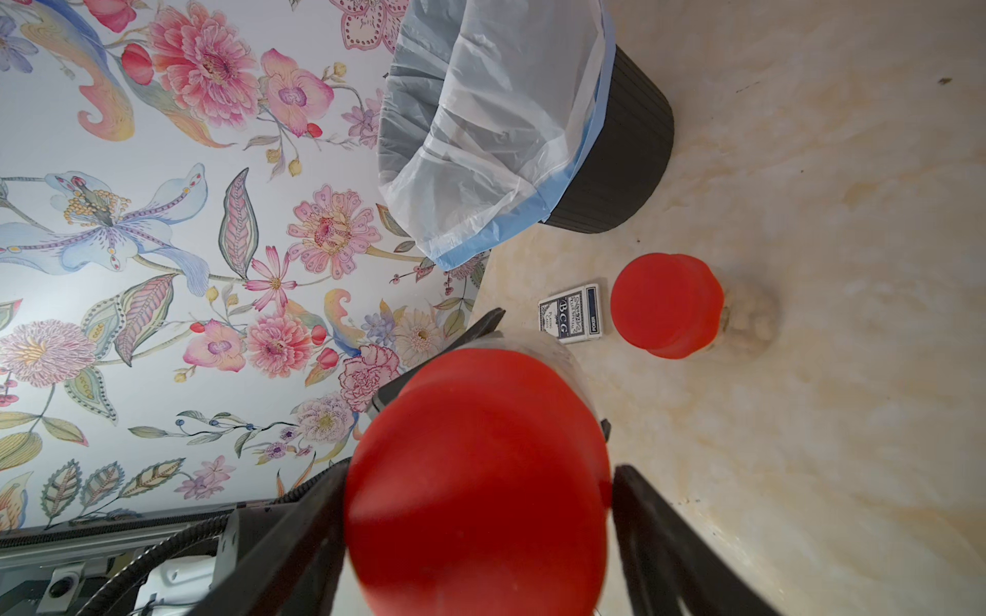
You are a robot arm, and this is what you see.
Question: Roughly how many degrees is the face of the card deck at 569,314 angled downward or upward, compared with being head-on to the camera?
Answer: upward by 10°

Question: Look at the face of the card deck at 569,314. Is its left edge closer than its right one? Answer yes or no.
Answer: no

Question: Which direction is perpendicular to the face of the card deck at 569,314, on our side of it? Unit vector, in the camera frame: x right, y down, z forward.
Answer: (-0.82, -0.14, -0.56)

